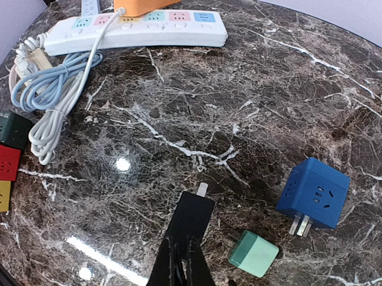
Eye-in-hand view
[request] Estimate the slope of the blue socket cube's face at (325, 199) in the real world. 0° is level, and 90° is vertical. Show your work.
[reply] Normal (right, down, forward): [-0.10, -0.33, -0.94]
Up: [-0.09, -0.33, -0.94]
Result: 1°
